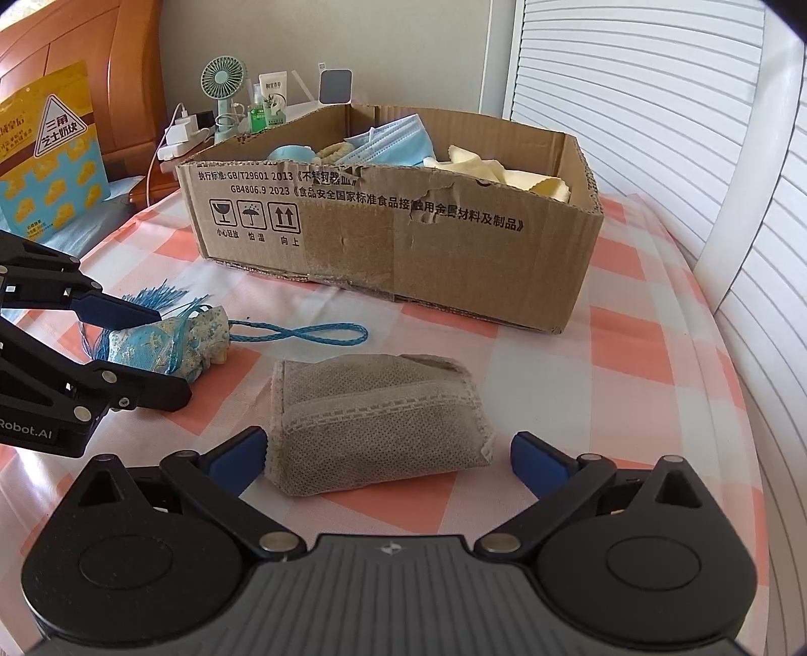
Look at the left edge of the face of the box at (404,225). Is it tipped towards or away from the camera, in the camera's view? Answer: Away.
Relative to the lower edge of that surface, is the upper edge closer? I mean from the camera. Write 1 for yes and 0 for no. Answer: 1
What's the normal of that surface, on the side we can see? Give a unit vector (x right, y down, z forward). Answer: x=-0.32, y=0.64, z=-0.70
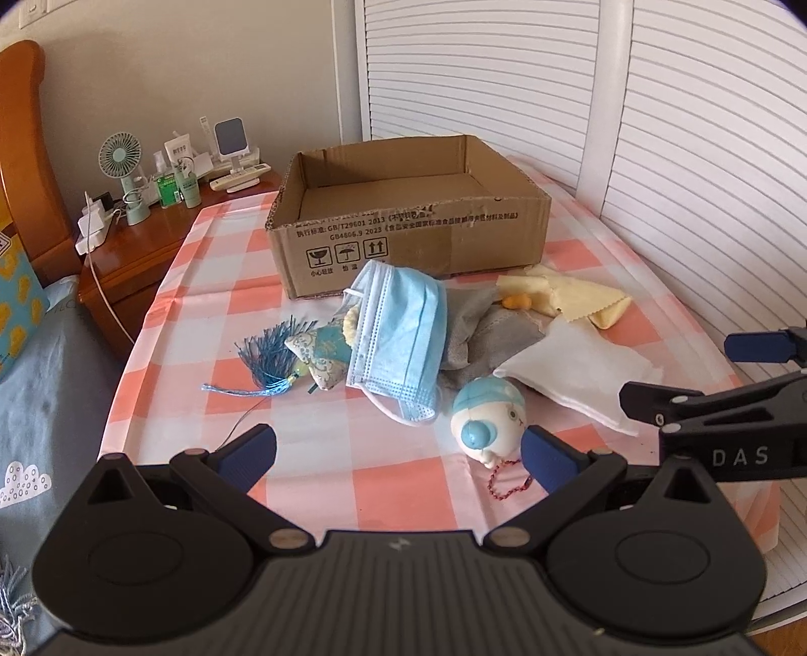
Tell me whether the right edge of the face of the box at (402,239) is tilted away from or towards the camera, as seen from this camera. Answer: Away.
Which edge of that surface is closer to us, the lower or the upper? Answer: Upper.
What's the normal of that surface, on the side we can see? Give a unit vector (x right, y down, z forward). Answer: x=0.18, y=0.68, z=-0.71
